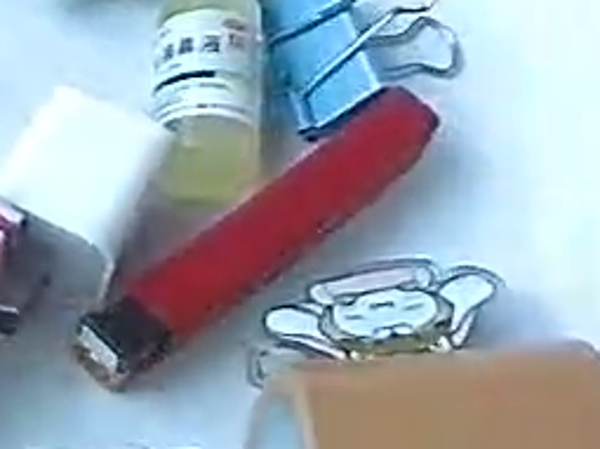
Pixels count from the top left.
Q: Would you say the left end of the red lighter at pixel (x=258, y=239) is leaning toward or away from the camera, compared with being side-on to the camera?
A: toward the camera
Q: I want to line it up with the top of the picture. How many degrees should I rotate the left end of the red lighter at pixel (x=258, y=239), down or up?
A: turn it 37° up
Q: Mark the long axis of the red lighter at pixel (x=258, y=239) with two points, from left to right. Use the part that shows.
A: (x=82, y=366) and (x=427, y=102)
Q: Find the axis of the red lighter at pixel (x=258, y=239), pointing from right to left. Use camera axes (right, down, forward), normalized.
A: [-0.67, 0.57, -0.47]
